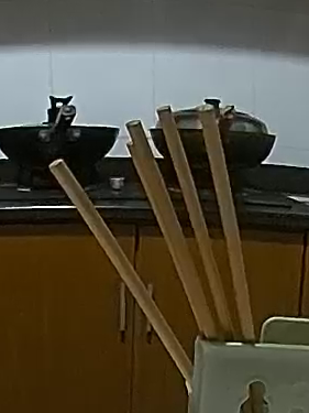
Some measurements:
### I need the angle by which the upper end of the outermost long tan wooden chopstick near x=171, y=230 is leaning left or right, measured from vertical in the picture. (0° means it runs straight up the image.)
left by 21°

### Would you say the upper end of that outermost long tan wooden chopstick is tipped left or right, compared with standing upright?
left

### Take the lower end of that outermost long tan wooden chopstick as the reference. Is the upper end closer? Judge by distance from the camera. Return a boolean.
true

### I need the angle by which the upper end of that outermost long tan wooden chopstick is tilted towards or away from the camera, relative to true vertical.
towards by 17°

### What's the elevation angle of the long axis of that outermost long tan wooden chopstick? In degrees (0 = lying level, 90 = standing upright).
63°

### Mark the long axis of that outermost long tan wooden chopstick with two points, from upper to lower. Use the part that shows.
x=128, y=122 and x=211, y=340

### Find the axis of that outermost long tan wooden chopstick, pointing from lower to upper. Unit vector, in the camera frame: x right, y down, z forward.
[-0.33, -0.88, -0.33]

